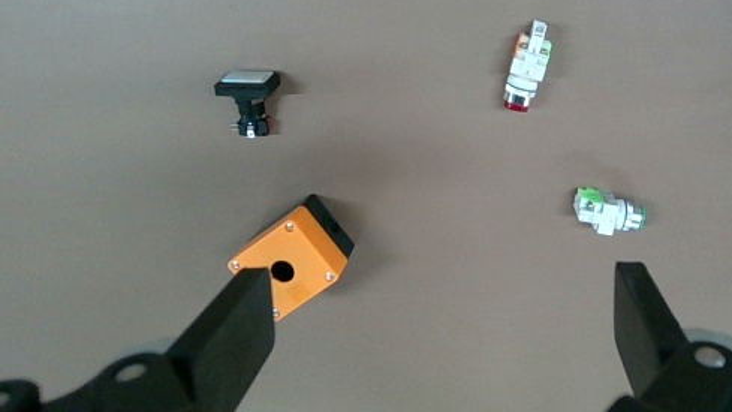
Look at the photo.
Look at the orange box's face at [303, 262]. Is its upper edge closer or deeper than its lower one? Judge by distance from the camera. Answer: Closer.
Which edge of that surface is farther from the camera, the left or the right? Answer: The left edge.
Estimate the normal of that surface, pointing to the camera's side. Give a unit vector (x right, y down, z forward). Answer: [-0.22, 0.36, -0.91]
